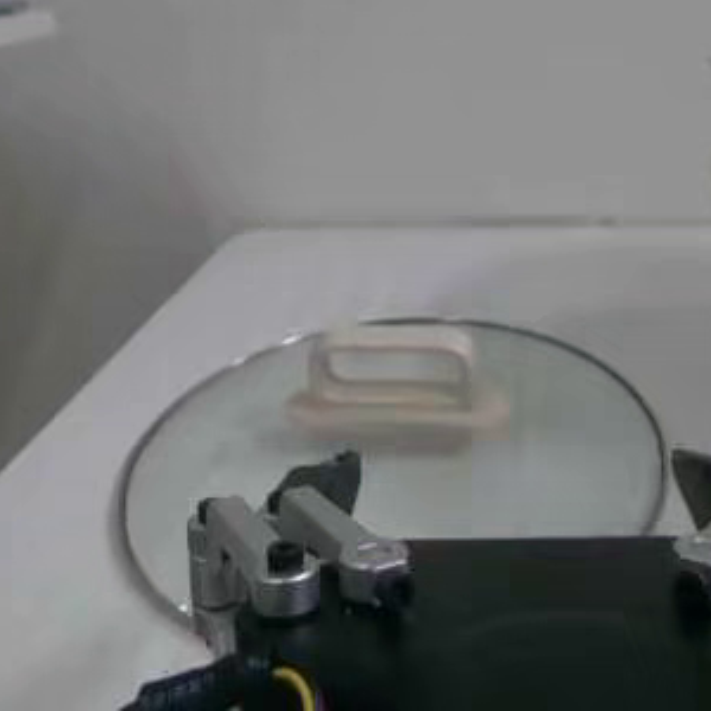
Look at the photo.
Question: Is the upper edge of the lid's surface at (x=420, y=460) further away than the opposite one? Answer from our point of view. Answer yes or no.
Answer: Yes

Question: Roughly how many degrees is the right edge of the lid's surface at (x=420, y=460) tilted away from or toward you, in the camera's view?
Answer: Toward me by 6°

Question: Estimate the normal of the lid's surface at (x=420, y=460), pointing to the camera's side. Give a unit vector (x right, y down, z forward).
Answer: (-0.10, -0.86, -0.49)

